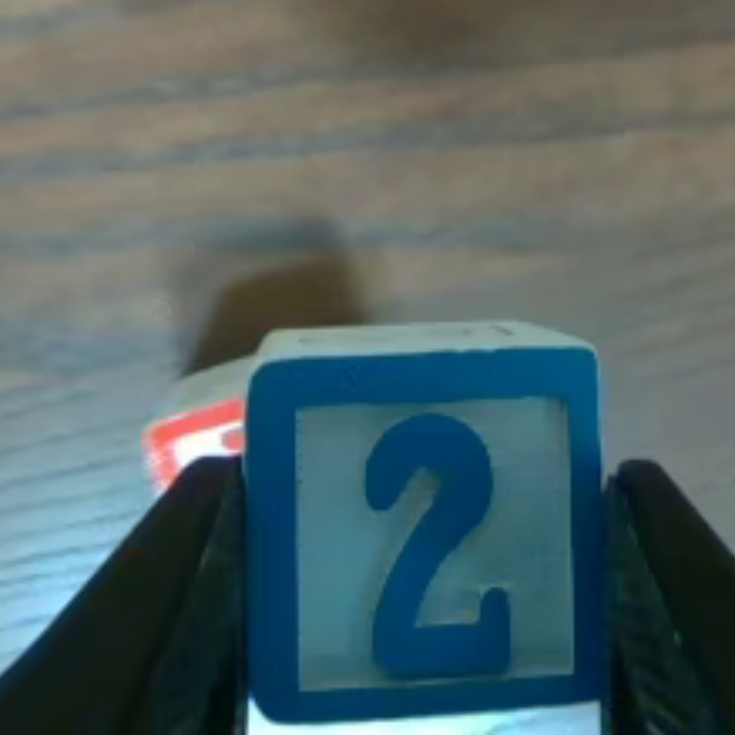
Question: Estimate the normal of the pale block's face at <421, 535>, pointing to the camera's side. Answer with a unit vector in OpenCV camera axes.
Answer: [0.06, 0.07, -1.00]

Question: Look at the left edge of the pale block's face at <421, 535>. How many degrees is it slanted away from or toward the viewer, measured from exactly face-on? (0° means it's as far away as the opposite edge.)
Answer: Toward by 6 deg

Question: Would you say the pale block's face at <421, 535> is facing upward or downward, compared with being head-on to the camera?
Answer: Down

